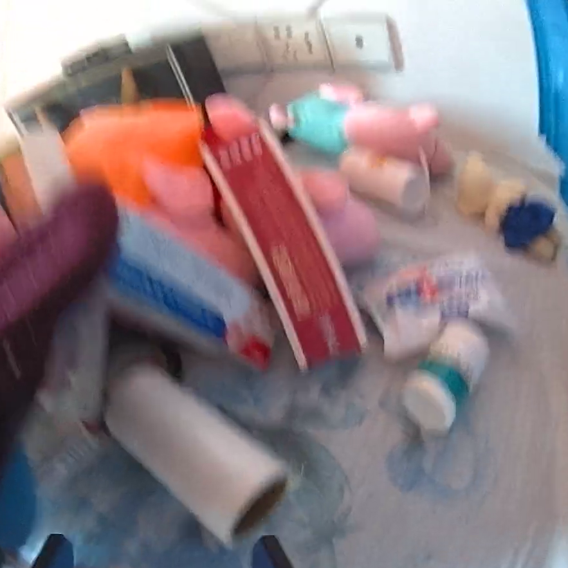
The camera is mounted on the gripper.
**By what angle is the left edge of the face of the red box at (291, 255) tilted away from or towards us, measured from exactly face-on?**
away by 4 deg

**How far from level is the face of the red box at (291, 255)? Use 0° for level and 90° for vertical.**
49 deg

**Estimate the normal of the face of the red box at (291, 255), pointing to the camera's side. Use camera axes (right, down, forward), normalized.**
[-0.08, 0.04, -1.00]

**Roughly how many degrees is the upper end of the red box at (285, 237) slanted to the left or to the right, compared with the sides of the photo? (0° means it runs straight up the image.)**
left by 24 deg

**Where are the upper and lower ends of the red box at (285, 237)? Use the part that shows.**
(224, 120) and (333, 361)

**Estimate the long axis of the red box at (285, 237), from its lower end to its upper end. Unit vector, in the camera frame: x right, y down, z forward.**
[-0.36, -0.93, -0.01]

